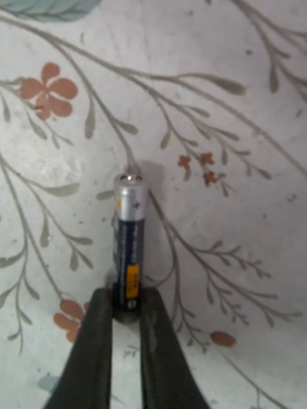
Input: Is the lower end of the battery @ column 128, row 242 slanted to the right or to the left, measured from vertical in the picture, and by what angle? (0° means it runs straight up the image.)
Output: To the left by 3 degrees.
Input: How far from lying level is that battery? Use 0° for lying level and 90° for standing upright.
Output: 2 degrees.
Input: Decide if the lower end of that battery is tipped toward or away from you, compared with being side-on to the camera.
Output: Away from me.
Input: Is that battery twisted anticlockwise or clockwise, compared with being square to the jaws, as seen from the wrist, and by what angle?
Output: Clockwise by 3 degrees.
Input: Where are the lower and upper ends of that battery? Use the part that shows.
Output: column 123, row 321 and column 132, row 173
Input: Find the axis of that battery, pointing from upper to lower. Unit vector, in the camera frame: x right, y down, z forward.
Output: (-0.08, 0.91, 0.41)
